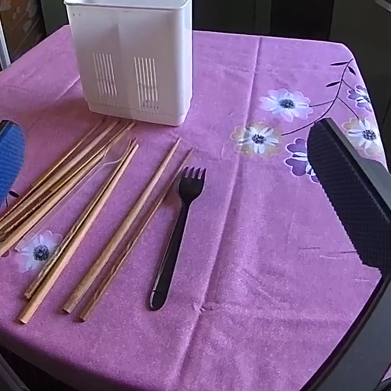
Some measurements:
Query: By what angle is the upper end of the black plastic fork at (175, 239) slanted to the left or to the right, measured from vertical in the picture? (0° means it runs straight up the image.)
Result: Right by 17 degrees
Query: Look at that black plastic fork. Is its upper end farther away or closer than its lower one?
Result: Farther away
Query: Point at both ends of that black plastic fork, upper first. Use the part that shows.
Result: (196, 166) and (153, 310)
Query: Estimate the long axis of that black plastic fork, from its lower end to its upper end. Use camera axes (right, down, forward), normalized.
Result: (0.19, -0.81, 0.56)
